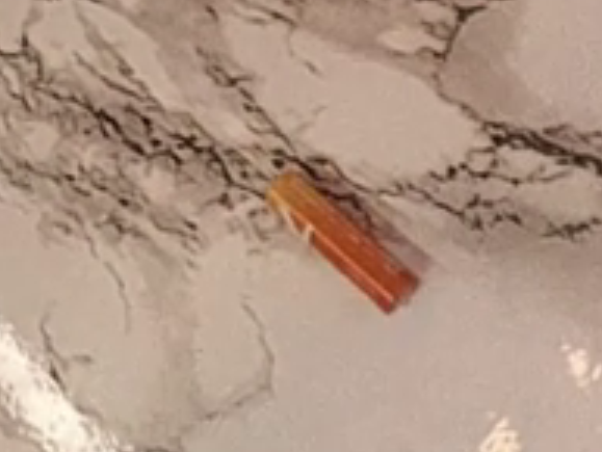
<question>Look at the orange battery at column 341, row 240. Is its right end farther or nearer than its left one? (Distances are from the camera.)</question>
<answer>Nearer</answer>
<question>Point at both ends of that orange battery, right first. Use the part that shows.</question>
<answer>column 407, row 298 and column 274, row 182</answer>
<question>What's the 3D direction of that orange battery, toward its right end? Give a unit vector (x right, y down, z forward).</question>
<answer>x=0.72, y=0.62, z=-0.29</answer>
